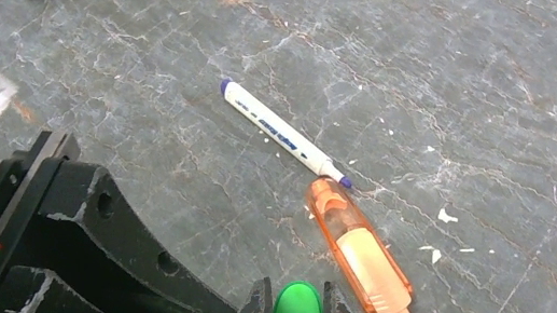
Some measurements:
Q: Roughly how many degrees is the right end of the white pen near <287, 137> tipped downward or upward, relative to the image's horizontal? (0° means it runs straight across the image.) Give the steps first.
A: Ends: right <349, 188>; left <220, 83>
Result: 39° down
